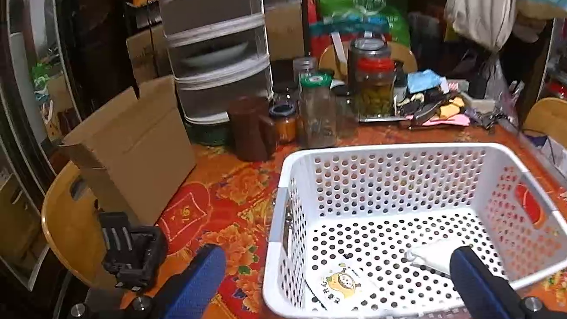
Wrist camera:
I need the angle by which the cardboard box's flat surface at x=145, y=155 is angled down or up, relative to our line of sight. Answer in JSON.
{"direction": "down", "degrees": 1}
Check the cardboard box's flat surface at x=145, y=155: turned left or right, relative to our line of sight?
right
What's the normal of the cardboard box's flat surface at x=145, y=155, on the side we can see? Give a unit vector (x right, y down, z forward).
(0.96, 0.02, -0.29)
